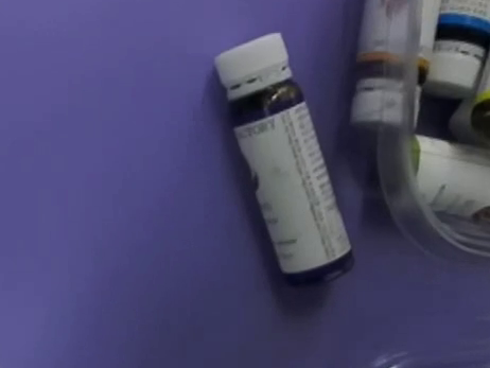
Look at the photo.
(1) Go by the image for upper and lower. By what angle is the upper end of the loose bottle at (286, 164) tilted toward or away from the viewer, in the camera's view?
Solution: 5 degrees toward
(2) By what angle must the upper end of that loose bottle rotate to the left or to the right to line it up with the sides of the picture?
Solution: turn it 17 degrees right
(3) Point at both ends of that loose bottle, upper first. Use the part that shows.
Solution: (248, 41) and (321, 279)
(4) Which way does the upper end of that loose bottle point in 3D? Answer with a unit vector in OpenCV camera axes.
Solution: [-0.31, -0.94, -0.09]
